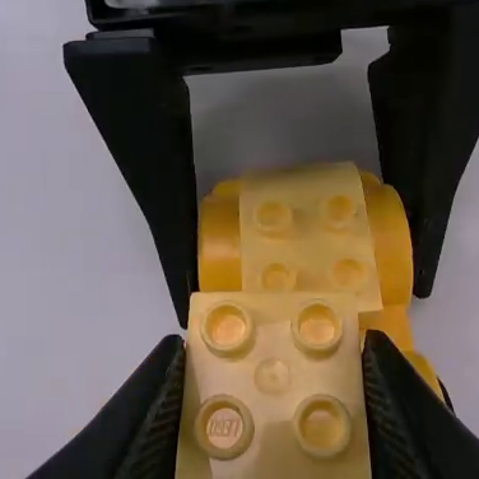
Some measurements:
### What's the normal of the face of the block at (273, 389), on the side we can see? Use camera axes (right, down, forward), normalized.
(-0.05, -0.46, -0.89)

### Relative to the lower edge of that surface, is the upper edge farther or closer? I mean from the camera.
Farther

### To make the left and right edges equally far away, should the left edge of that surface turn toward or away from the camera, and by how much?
0 degrees

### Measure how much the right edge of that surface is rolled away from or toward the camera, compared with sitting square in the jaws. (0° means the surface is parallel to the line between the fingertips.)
1 degree away

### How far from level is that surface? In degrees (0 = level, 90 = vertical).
5 degrees

